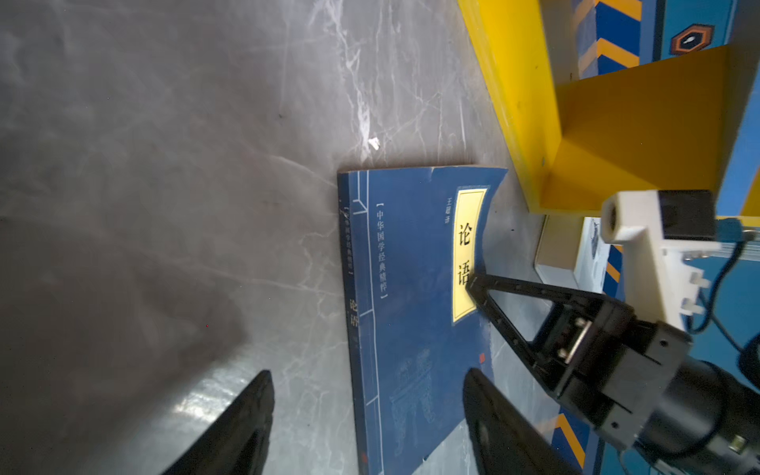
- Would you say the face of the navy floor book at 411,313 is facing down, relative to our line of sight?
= Yep
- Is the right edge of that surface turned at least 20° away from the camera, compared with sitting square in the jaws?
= Yep
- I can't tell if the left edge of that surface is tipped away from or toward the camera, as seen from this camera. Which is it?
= Toward
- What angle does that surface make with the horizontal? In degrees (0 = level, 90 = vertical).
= 2°
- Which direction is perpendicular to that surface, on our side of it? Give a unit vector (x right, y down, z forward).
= (0.67, 0.14, -0.73)
